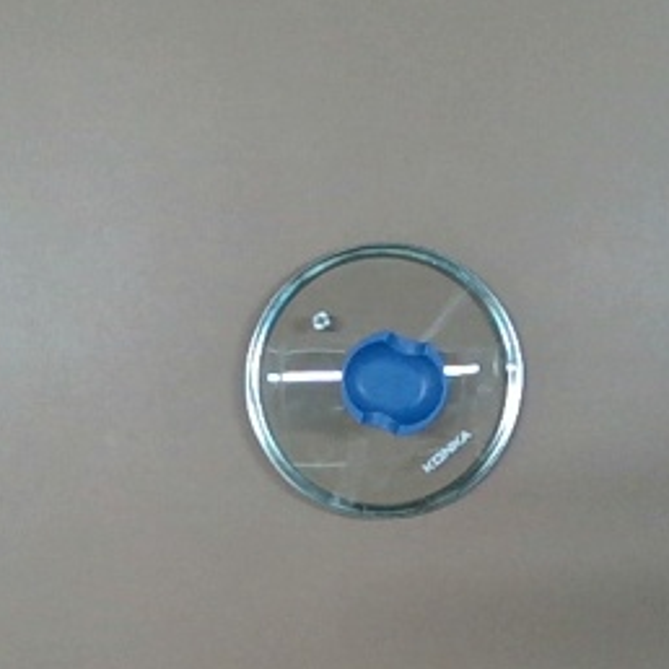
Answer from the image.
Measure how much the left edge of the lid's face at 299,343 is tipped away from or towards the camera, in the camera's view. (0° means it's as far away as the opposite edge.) Towards by 1 degree.
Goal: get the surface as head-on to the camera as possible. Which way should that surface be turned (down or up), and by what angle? Turn it down by 2 degrees.
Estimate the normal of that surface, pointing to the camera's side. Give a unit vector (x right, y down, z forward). [0.05, -0.05, -1.00]
